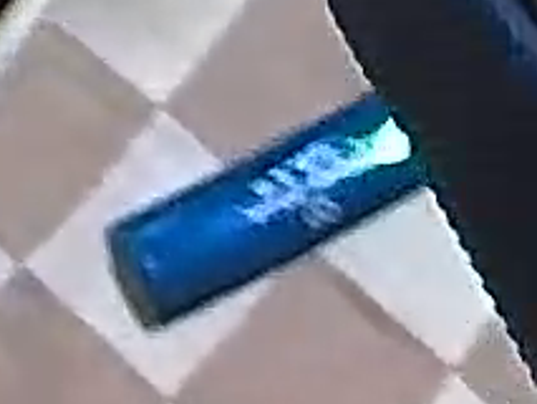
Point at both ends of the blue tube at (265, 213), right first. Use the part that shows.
(410, 131) and (116, 289)

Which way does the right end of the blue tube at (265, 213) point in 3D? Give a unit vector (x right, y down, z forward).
(0.87, -0.46, 0.17)

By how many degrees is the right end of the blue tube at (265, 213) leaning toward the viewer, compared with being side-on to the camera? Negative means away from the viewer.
-10

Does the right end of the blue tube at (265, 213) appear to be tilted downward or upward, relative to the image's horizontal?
Up

